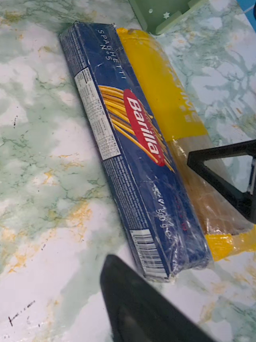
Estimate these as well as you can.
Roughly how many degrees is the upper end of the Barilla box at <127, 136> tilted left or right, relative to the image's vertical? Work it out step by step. Ends: upper <84, 18>; lower <180, 279>
Result: left by 20 degrees
